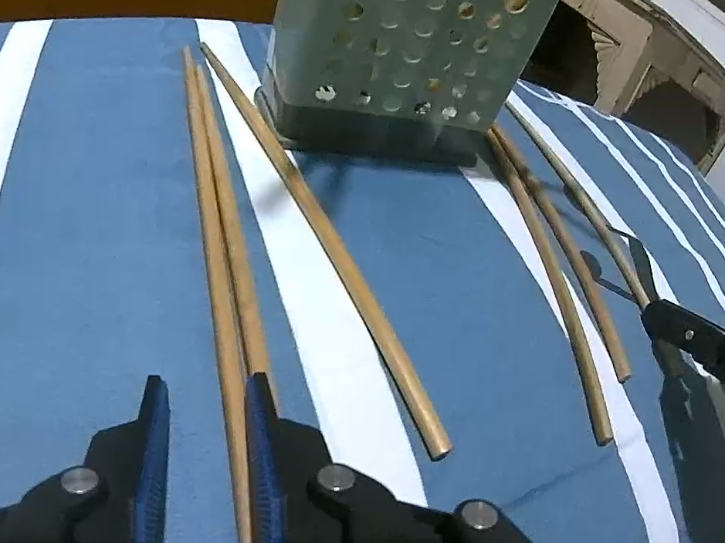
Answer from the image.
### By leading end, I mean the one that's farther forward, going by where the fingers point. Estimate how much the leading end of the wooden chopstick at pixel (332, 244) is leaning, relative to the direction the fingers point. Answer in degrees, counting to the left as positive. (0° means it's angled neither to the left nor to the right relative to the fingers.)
20

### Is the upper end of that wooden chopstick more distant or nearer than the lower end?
more distant

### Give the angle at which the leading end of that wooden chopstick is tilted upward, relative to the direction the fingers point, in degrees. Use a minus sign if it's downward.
37

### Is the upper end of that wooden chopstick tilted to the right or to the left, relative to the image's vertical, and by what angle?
left by 31°

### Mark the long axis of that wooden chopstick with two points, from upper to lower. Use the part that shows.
(201, 43) and (444, 456)

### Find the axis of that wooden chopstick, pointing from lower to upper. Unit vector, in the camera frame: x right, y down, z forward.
(-0.45, -0.75, 0.47)

